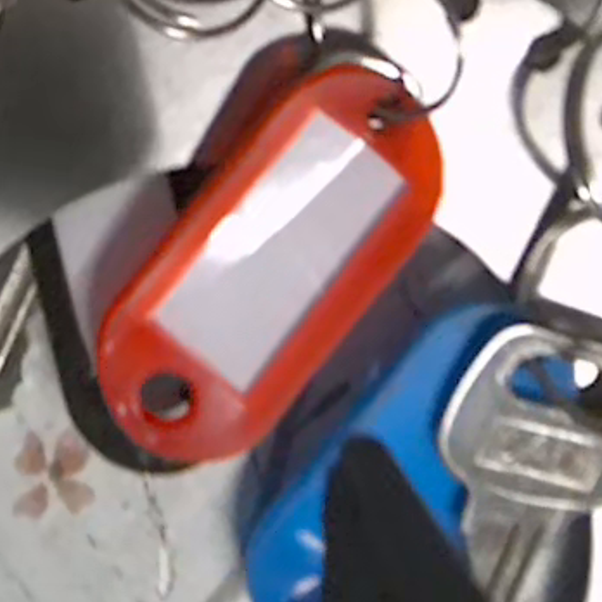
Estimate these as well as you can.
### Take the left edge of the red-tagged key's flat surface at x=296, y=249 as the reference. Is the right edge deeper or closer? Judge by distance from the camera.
Deeper

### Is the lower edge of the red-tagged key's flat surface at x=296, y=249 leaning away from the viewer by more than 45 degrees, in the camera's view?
Nope

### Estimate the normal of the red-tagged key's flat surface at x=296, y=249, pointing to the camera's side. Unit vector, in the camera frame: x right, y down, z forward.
(0.23, 0.39, -0.89)

